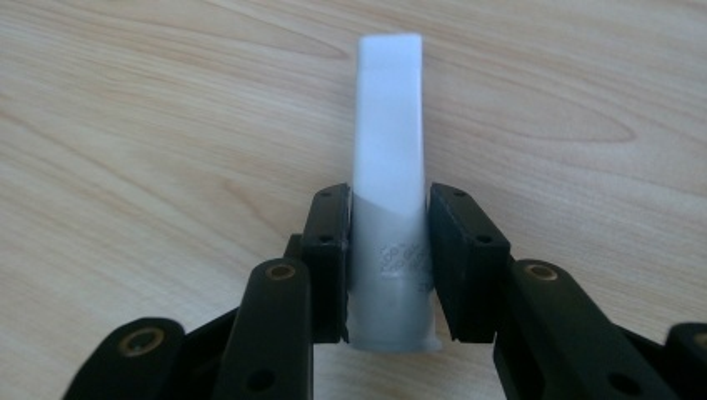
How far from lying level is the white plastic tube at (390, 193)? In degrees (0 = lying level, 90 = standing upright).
4°
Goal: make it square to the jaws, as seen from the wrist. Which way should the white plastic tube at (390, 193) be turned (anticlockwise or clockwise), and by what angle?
turn it anticlockwise by 1°
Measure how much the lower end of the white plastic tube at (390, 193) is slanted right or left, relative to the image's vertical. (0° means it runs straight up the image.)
0°
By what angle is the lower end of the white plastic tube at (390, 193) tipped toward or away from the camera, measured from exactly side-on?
toward by 15°
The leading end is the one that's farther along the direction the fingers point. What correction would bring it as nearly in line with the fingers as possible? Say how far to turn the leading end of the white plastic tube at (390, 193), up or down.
turn it down by 61°
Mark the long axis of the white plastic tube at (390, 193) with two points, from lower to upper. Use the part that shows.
(391, 351) and (389, 34)
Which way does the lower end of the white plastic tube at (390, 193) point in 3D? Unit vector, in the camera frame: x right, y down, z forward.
[-0.01, 0.98, -0.20]
